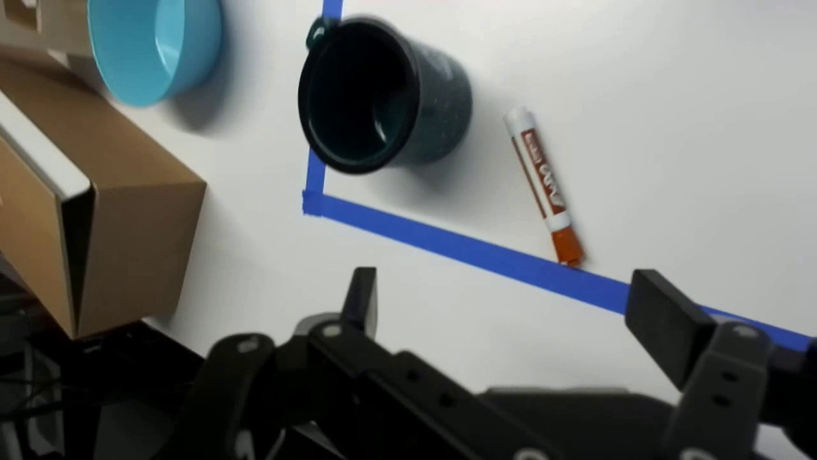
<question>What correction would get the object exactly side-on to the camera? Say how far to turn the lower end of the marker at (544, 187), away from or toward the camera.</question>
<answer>Turn it away from the camera by 3°.</answer>
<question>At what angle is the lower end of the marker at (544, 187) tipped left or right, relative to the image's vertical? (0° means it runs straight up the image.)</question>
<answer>Right by 22°.</answer>
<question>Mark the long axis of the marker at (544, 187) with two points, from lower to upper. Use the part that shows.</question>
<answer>(576, 266) and (512, 109)</answer>
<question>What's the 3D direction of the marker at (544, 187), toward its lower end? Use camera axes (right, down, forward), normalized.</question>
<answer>x=0.35, y=0.93, z=-0.08</answer>
